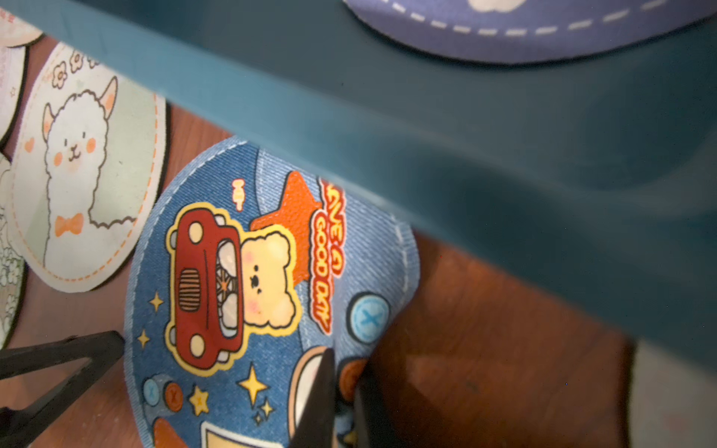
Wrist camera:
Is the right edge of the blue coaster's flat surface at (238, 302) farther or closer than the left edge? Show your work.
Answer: Normal (right, down, forward): x=-0.30, y=-0.04, z=-0.95
Result: Closer.
